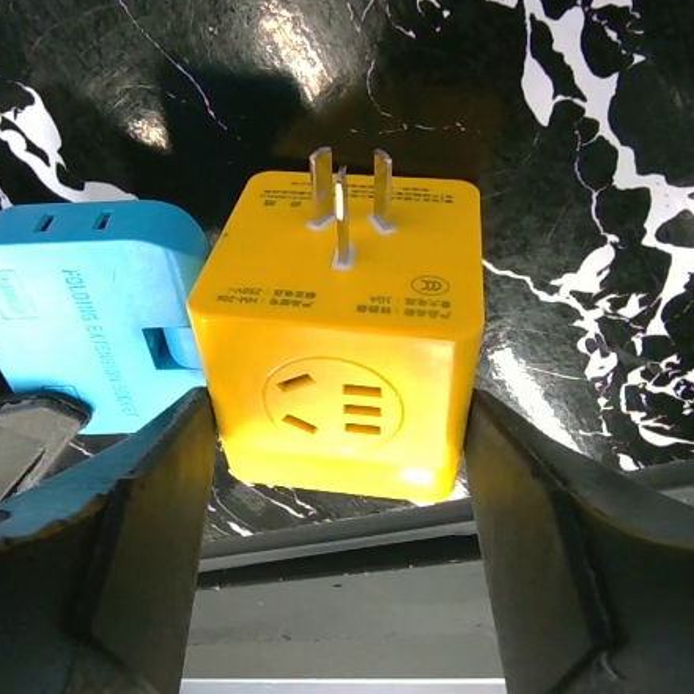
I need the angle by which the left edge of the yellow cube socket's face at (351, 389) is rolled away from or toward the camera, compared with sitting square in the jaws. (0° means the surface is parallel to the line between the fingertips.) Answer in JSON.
{"direction": "away", "degrees": 10}

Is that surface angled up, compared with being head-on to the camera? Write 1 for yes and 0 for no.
0

